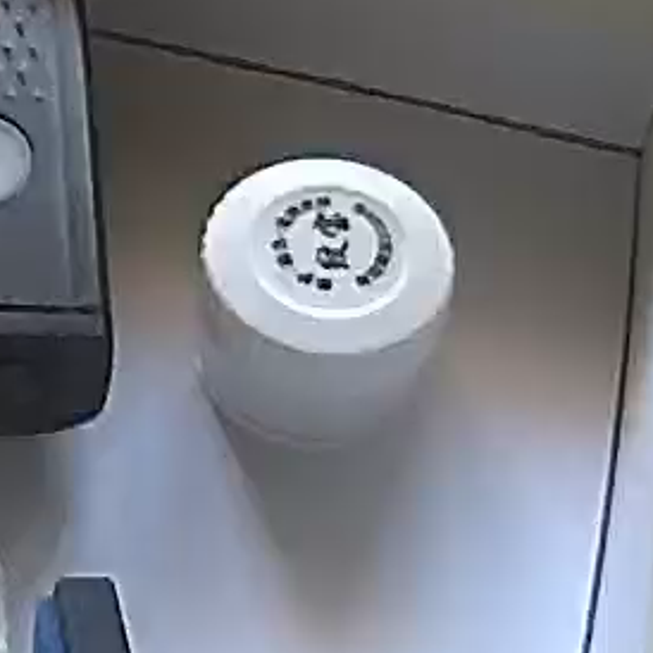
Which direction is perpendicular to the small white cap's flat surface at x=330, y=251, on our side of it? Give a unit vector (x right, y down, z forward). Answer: x=0.09, y=-0.56, z=-0.82
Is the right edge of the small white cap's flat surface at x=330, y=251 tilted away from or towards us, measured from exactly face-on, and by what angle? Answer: 6 degrees away from us
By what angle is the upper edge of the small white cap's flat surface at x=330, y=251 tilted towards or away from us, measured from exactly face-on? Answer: 37 degrees away from us
